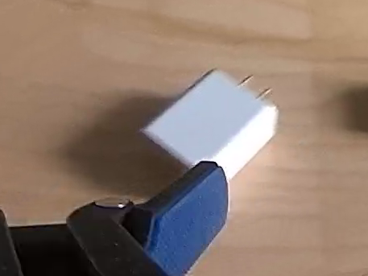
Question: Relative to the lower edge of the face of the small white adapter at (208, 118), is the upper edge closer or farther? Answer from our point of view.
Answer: farther

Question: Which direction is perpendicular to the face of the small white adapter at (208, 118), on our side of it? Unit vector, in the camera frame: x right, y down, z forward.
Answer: x=-0.05, y=-0.60, z=-0.80

